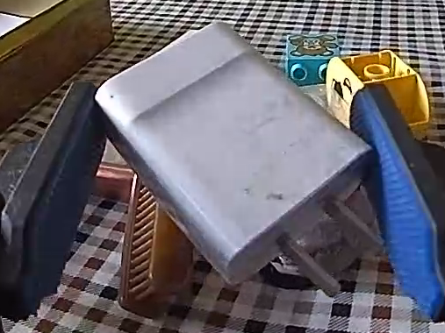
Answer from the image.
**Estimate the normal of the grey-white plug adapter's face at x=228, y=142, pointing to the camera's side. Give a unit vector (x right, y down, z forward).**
[-0.01, -0.48, -0.88]

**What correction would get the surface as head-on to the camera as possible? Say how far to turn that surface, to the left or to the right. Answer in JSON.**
{"turn": "none", "degrees": 0}

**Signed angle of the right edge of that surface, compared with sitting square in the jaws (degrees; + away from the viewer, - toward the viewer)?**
0

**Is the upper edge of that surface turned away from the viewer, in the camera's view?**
Yes

